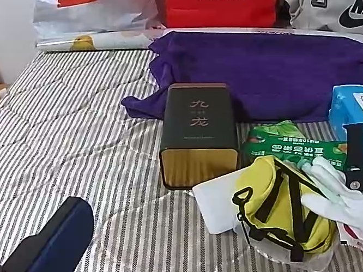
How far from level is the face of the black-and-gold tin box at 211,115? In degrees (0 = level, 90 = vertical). 1°.
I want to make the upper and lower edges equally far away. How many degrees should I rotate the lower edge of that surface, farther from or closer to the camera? Turn it farther from the camera by 52°.
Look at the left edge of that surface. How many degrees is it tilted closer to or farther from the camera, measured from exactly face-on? 0°.
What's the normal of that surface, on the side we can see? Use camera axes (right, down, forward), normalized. x=-0.06, y=-0.75, z=-0.66
